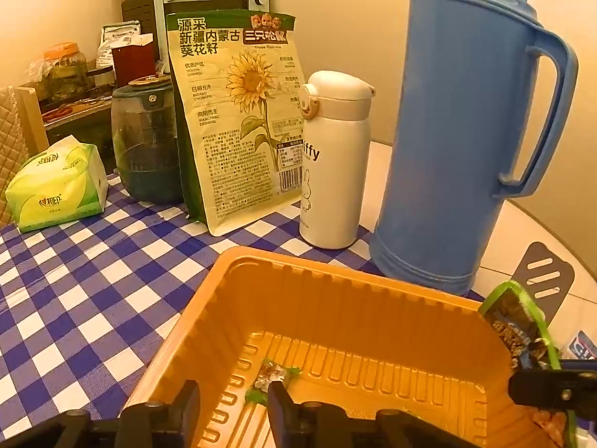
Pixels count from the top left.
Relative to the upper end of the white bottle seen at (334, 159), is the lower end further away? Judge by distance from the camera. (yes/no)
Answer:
Yes.
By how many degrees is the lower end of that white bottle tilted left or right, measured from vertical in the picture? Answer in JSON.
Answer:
{"direction": "left", "degrees": 1}
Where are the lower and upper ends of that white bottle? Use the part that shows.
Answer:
(330, 249) and (333, 71)
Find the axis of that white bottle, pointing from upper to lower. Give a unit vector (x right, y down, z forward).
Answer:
x=0.00, y=0.84, z=0.54
